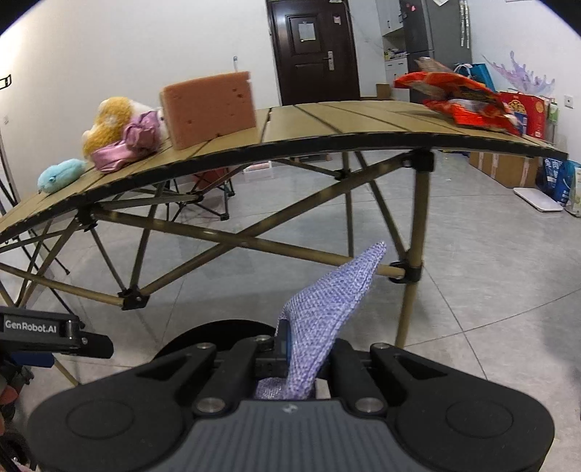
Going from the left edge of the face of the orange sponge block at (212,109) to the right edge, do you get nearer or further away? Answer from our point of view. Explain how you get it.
Normal (right, down, forward): x=0.65, y=0.33, z=-0.68
Result: Further away.
